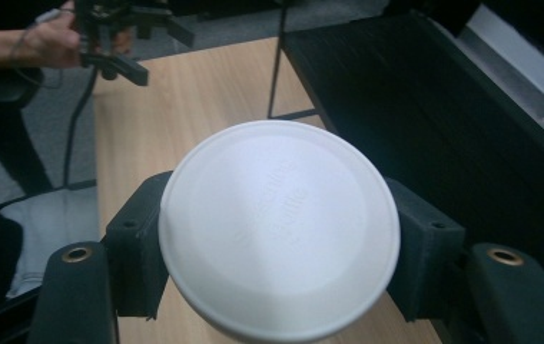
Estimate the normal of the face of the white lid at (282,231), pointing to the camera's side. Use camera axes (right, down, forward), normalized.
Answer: [0.04, -0.55, -0.84]
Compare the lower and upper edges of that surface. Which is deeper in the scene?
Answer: upper
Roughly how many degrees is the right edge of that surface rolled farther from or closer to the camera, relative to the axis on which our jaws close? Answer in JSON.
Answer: {"direction": "closer", "degrees": 3}
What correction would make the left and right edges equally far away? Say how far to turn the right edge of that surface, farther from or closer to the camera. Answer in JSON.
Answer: {"turn": "closer", "degrees": 4}
